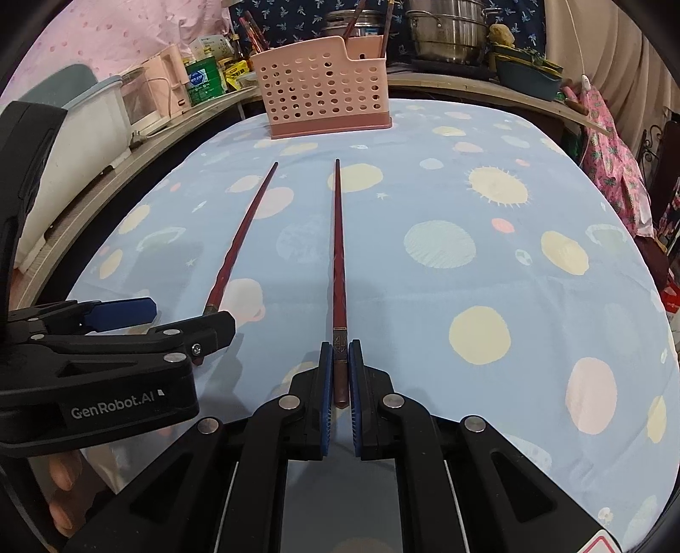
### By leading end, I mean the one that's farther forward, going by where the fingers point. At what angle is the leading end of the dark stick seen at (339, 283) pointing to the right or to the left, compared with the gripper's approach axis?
1° to the left

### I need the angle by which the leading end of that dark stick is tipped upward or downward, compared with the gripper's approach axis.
35° upward

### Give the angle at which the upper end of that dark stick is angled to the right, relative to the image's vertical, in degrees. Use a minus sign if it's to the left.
-1

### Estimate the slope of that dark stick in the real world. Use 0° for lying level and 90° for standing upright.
2°

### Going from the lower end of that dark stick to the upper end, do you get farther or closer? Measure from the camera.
Farther

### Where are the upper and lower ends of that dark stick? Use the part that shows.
(337, 159) and (341, 408)

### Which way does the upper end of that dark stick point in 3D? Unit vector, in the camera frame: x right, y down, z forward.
(-0.02, -0.74, 0.67)

